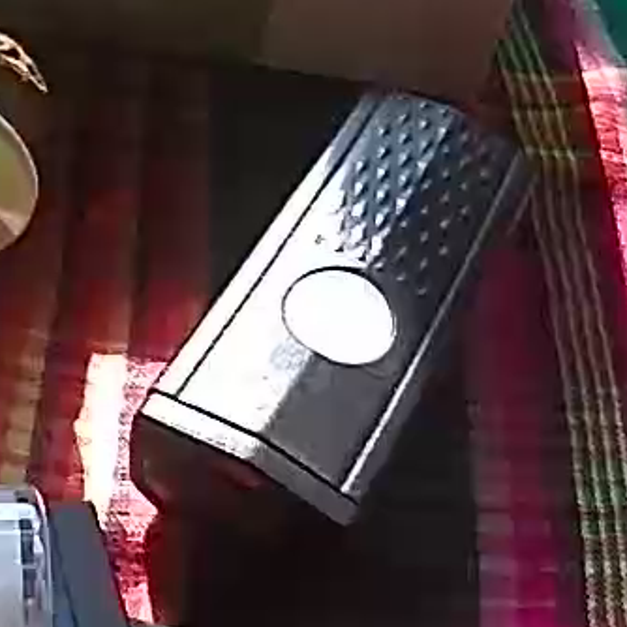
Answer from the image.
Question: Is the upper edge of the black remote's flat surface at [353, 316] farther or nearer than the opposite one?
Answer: Farther

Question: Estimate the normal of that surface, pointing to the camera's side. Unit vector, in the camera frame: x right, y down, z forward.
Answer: x=0.21, y=-0.60, z=-0.77

